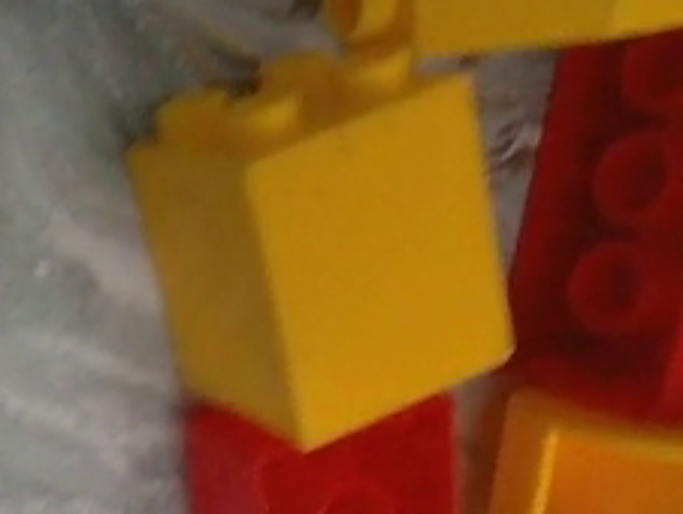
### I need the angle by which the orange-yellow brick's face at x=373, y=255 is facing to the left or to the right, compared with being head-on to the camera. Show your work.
Normal (right, down, forward): [0.56, 0.16, -0.82]
Result: Right by 36 degrees.

